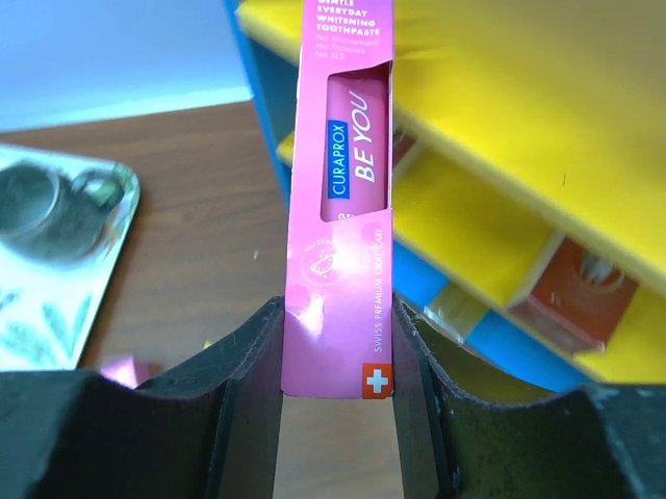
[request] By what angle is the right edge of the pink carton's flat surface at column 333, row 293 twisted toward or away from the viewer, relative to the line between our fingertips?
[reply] Toward the viewer by 2°.
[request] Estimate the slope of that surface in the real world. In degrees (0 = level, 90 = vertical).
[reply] 8°.
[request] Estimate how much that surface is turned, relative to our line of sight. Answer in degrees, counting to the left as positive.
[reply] 3
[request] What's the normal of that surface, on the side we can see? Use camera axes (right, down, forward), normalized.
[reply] (-0.05, -0.23, -0.97)
